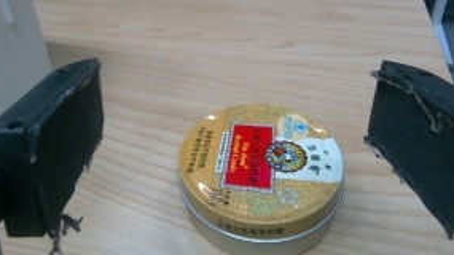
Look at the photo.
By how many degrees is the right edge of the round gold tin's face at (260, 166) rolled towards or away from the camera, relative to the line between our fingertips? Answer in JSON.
{"direction": "towards", "degrees": 5}

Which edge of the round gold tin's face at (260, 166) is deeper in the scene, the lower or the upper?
the upper edge

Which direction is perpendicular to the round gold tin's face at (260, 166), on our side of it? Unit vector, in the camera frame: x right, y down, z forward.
(-0.04, -0.74, -0.67)

